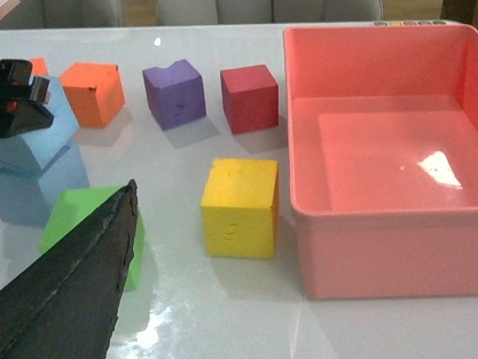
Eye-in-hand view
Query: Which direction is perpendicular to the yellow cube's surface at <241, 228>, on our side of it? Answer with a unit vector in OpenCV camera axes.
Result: x=-0.14, y=0.67, z=-0.73
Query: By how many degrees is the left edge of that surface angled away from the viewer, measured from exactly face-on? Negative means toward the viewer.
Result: 11
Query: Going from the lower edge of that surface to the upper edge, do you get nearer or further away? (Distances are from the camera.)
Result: nearer
